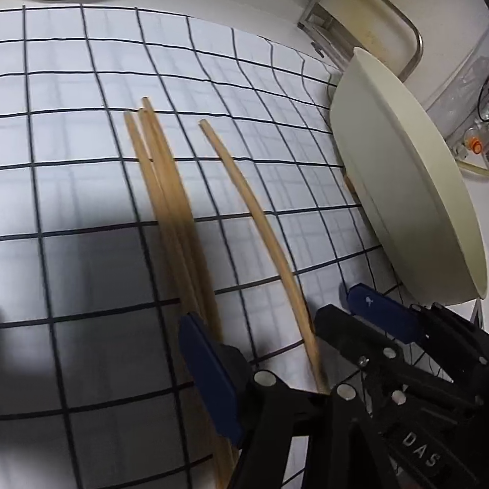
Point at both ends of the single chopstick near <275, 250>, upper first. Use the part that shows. <201, 119> and <323, 390>
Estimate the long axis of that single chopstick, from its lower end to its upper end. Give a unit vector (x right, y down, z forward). x=-0.44, y=-0.89, z=0.13
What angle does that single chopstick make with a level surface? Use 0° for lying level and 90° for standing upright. 0°
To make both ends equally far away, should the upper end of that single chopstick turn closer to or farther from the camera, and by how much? Turn it 5° closer to the camera
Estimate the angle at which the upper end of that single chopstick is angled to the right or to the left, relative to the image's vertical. 24° left
